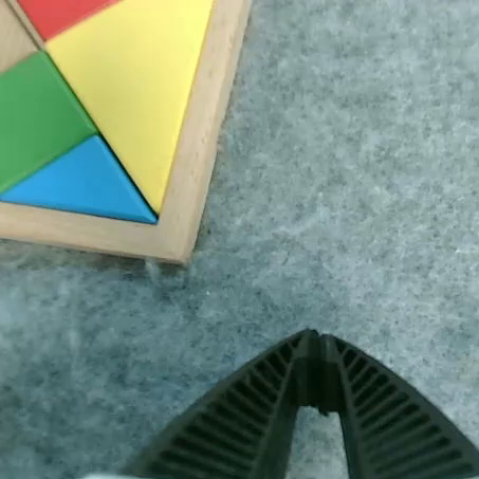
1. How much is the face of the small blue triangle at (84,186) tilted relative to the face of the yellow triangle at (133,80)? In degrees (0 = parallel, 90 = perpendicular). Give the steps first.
Normal (right, down, forward): x=-0.19, y=-0.22, z=-0.96
Other normal: x=-0.17, y=-0.22, z=-0.96
Result: 1°
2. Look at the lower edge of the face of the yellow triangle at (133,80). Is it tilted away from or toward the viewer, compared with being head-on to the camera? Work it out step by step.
Normal (right, down, forward): x=-0.17, y=-0.22, z=-0.96
Result: Toward
